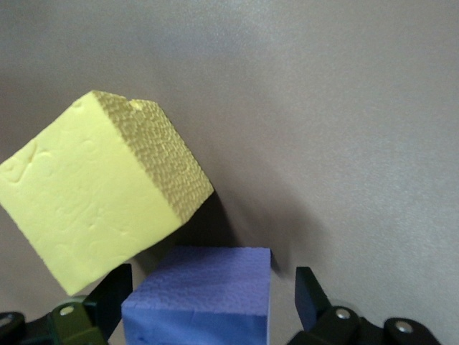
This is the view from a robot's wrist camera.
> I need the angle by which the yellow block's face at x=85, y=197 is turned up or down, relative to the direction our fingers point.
Down by 4°.
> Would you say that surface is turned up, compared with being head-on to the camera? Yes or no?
No.
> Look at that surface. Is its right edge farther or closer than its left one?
Closer.
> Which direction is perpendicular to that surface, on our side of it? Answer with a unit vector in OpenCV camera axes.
[-0.14, 0.14, -0.98]
